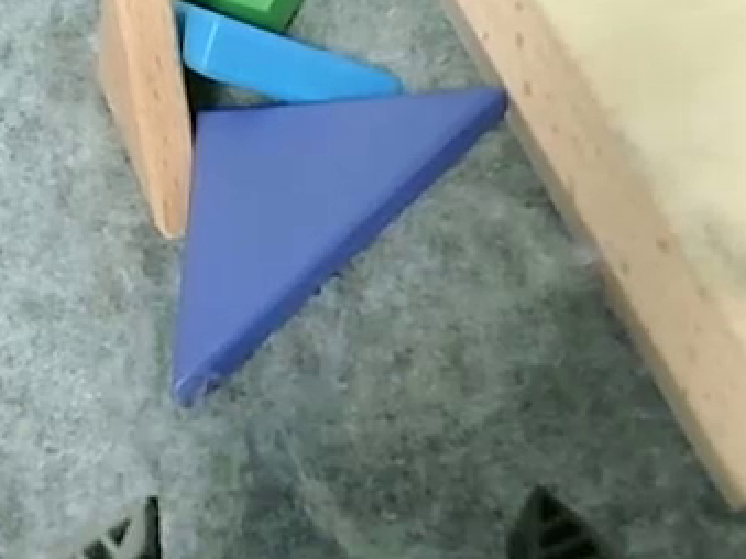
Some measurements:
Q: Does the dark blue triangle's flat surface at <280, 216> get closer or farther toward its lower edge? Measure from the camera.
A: Closer
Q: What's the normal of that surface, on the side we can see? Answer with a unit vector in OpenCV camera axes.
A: x=-0.05, y=-0.37, z=-0.93
